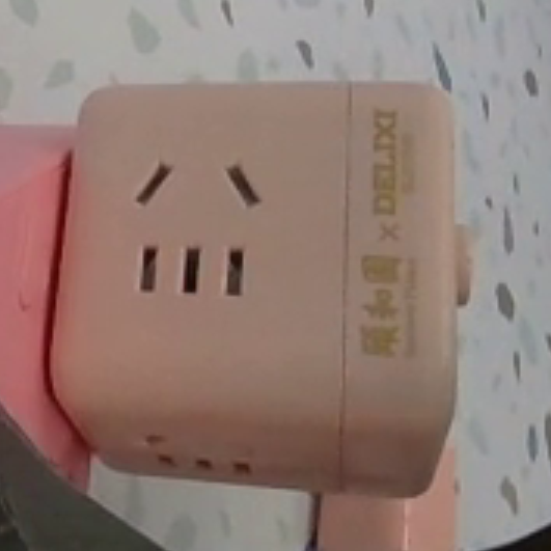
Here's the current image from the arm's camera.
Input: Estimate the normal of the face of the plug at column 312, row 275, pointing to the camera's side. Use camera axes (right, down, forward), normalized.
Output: [-0.06, -0.33, -0.94]
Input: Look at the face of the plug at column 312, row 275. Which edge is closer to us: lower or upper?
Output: lower
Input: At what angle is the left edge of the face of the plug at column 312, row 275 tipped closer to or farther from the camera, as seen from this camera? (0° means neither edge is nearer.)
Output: farther by 2°
